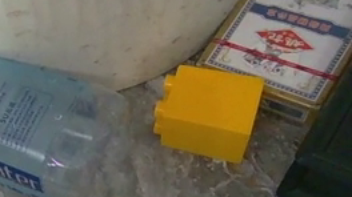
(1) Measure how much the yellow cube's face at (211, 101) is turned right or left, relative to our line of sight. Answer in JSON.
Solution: {"direction": "right", "degrees": 4}
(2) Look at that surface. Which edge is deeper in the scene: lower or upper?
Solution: The upper edge.
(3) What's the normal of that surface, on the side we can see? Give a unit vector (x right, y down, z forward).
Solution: (0.02, -0.51, -0.86)
